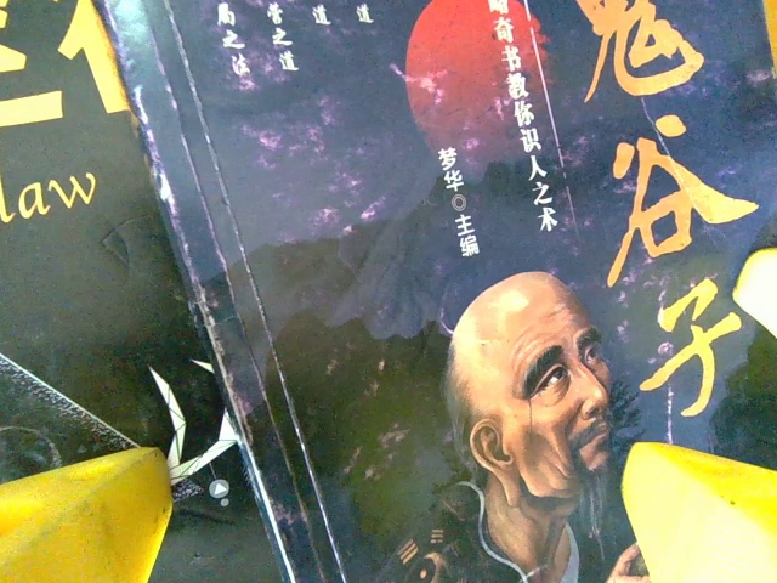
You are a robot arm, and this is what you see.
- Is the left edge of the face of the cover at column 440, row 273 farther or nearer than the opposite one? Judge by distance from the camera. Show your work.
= Normal (right, down, forward): x=0.33, y=0.12, z=-0.94
Result: Nearer.
